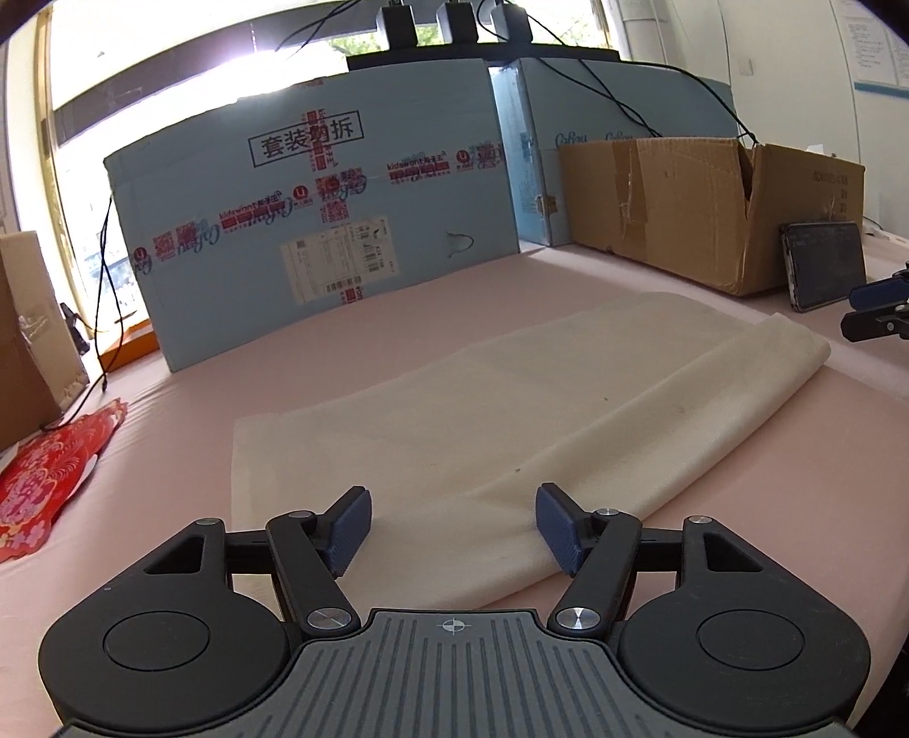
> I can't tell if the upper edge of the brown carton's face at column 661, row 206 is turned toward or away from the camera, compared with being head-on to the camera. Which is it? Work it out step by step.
Normal (right, down, forward): [-0.94, 0.31, -0.14]
Result: toward the camera
